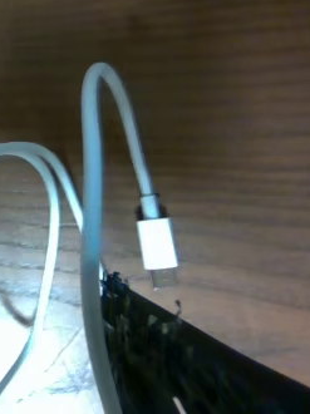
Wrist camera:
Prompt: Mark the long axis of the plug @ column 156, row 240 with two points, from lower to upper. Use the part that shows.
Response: column 165, row 288 and column 148, row 194

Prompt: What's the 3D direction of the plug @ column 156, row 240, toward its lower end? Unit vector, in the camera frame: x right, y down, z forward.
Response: x=0.15, y=0.97, z=0.19

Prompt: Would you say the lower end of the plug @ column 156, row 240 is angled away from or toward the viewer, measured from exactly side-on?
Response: Away from the viewer

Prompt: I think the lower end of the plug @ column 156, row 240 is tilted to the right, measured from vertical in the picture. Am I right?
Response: Yes

